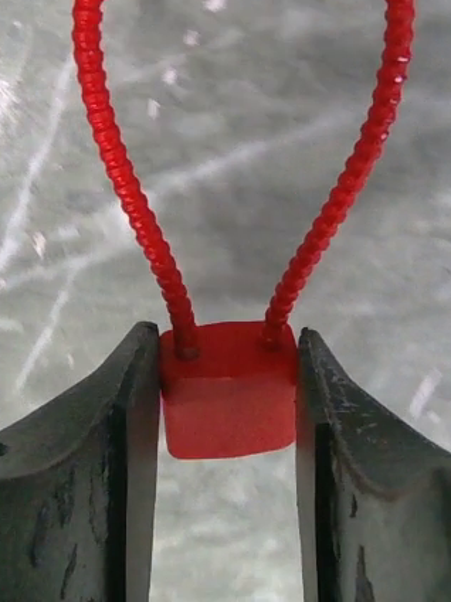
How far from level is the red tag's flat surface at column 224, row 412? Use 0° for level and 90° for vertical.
1°

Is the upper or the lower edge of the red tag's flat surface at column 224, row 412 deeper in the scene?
the lower edge

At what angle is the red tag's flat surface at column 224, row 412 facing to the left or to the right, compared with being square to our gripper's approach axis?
to the right by 7°

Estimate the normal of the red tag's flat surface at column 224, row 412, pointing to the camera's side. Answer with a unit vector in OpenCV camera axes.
[0.07, 0.64, -0.76]

